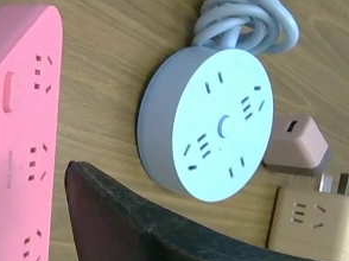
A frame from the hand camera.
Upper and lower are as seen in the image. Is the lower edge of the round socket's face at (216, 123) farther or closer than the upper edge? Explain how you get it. Normal (right, down, forward): [0.75, 0.16, -0.64]
Result: farther
